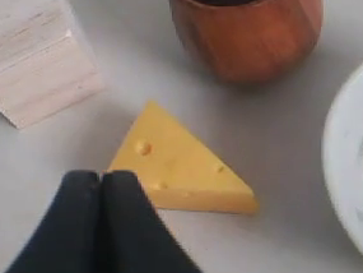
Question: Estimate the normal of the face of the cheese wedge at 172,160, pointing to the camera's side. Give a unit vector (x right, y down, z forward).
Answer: x=-0.19, y=-0.37, z=-0.91

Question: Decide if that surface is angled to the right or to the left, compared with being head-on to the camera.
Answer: to the left

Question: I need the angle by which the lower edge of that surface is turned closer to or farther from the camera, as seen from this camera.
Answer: closer to the camera by 20 deg

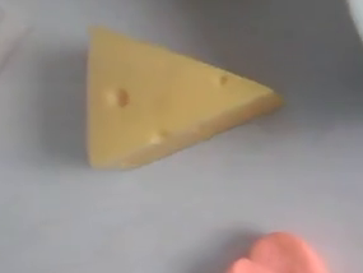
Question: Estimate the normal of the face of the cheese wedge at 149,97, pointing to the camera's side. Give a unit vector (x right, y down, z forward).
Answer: x=-0.27, y=-0.07, z=-0.96

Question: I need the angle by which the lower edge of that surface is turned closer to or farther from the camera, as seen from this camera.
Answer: closer to the camera by 7 deg

